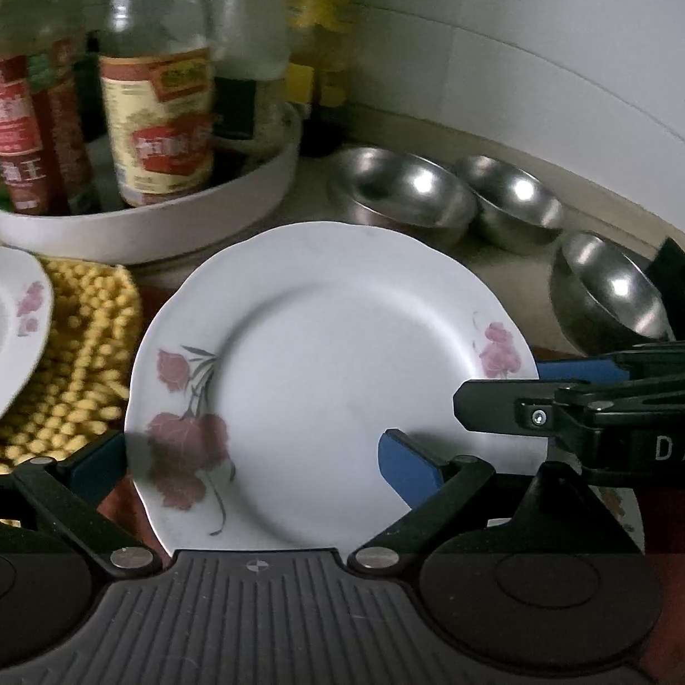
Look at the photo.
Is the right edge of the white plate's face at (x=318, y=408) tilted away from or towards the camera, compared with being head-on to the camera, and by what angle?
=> 7° away from the camera
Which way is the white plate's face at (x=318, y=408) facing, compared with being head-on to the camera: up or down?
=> up
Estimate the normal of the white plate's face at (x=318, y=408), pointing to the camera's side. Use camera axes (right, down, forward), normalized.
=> x=0.17, y=-0.39, z=-0.91
